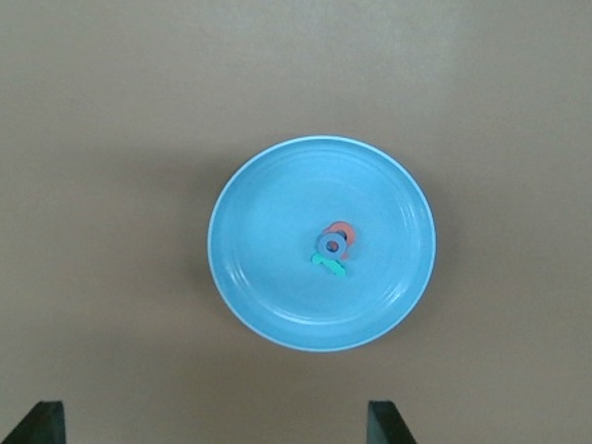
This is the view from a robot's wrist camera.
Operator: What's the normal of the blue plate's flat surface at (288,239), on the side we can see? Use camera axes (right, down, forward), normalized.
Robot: [0.00, 0.26, -0.97]
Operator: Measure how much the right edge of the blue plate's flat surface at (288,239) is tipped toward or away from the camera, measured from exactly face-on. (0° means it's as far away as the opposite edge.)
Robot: 1° toward the camera
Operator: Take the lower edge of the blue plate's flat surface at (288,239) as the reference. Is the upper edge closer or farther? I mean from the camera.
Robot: closer
